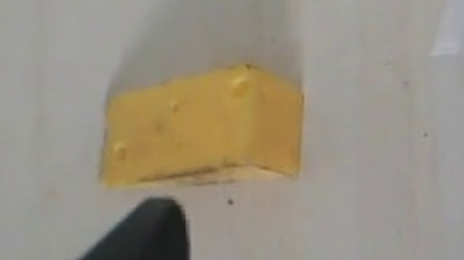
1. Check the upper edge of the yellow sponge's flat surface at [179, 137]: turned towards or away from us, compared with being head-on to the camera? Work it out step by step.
Normal (right, down, forward): [-0.67, -0.20, -0.72]
Result: Away
